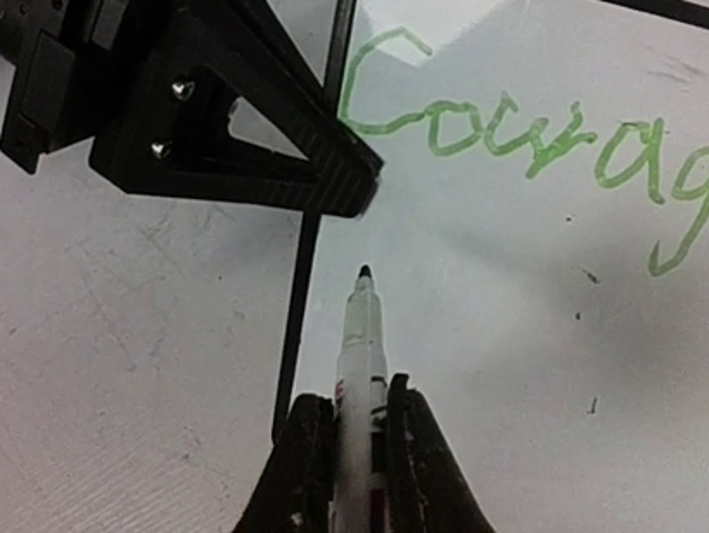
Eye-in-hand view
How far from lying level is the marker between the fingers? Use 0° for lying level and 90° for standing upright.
35 degrees
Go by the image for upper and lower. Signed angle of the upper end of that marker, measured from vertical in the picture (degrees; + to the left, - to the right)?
-2
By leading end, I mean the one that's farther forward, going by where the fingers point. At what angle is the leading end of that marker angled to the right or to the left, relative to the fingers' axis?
Right by 2 degrees
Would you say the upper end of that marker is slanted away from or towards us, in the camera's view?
Away
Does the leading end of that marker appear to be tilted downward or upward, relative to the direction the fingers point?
Down
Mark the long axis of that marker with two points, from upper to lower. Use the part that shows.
(365, 267) and (357, 532)
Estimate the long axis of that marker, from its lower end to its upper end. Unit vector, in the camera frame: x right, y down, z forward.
[0.03, -0.44, 0.90]
